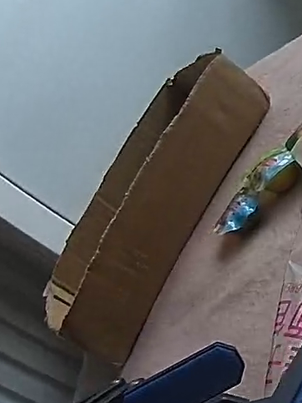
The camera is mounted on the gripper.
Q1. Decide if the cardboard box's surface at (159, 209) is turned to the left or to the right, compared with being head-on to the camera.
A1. right

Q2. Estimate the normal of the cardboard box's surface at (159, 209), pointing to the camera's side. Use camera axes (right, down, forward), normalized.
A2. x=0.33, y=0.15, z=-0.93

